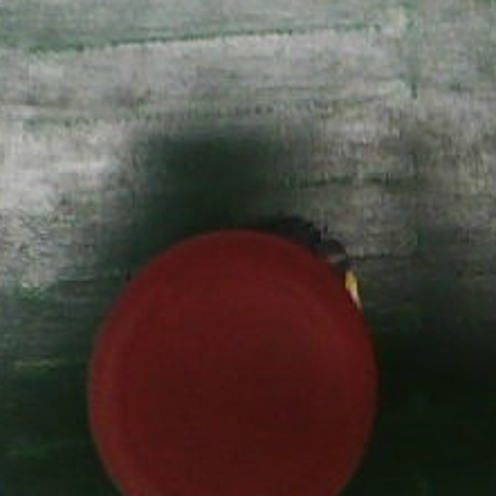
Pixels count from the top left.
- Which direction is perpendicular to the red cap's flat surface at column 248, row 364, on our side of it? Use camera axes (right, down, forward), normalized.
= (-0.02, -0.06, -1.00)
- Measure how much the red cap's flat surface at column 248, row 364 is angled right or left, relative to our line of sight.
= 1 deg left
